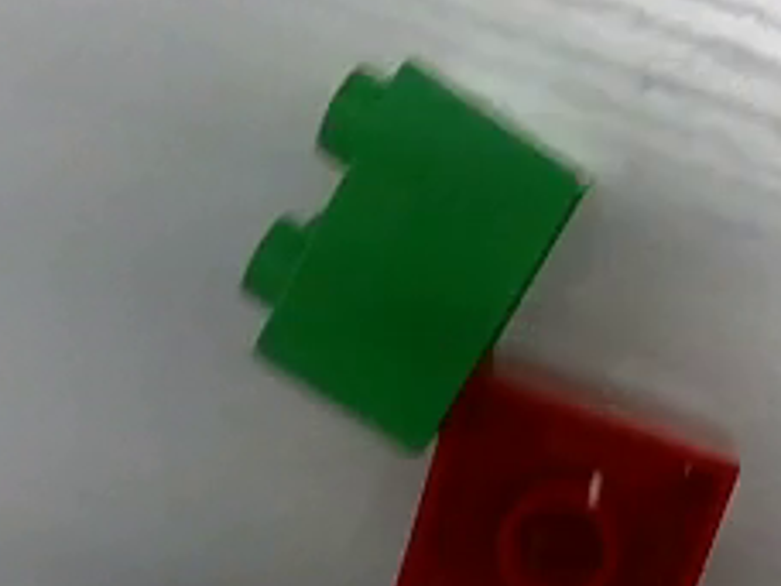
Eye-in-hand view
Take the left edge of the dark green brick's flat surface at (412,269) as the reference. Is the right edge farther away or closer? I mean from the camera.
closer
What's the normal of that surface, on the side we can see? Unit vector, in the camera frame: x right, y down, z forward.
x=-0.21, y=0.04, z=-0.98
